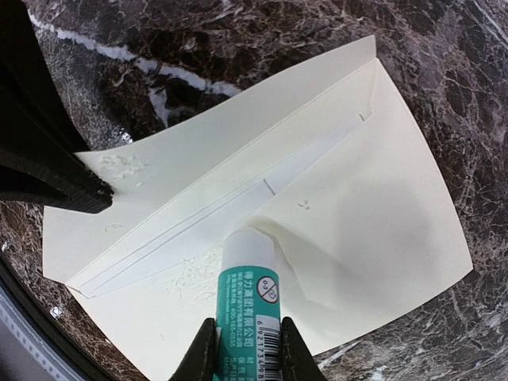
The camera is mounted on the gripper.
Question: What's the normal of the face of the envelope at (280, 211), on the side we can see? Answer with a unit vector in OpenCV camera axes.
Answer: x=-0.16, y=0.23, z=-0.96

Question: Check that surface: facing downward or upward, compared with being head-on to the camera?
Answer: down

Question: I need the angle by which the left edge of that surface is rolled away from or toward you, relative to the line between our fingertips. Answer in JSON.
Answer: {"direction": "away", "degrees": 10}

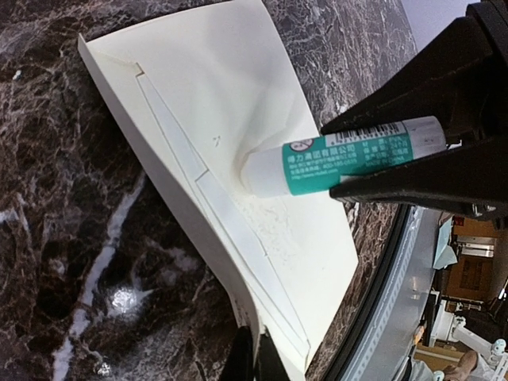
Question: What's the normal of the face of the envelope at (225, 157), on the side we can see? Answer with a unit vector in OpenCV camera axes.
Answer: x=0.69, y=0.02, z=-0.72

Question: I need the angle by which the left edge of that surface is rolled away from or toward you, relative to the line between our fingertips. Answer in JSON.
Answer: {"direction": "toward", "degrees": 43}

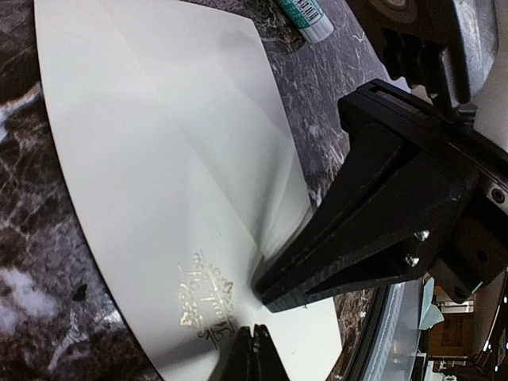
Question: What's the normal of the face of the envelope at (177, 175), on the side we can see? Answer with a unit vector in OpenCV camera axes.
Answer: x=0.76, y=-0.13, z=-0.63

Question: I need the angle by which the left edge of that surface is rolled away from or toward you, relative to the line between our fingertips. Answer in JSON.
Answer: {"direction": "toward", "degrees": 50}

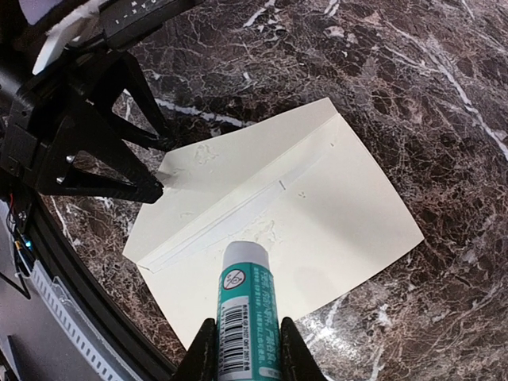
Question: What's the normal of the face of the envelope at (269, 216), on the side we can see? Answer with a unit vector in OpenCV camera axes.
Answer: x=-0.29, y=-0.04, z=-0.96

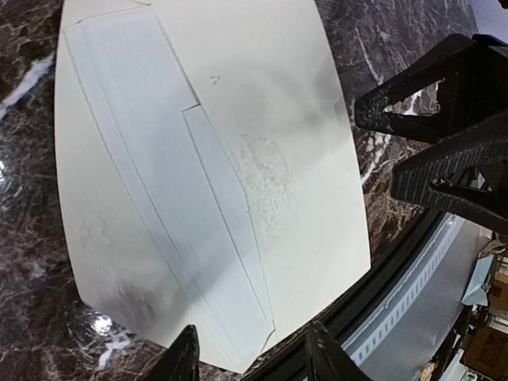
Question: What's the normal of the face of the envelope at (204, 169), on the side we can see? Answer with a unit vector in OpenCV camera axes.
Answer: x=0.51, y=0.15, z=-0.85

